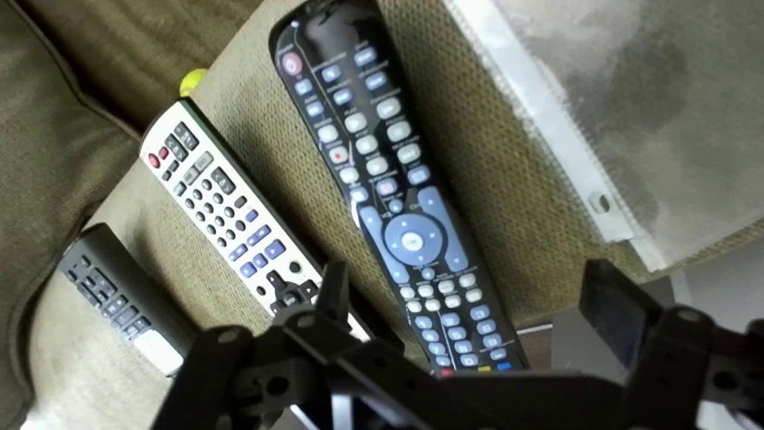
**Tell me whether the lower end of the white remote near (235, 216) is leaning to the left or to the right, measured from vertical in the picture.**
right

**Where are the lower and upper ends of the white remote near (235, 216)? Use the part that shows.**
(305, 309) and (157, 113)

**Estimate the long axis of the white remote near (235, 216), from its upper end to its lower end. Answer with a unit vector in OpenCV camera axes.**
(0.57, 0.81, 0.13)

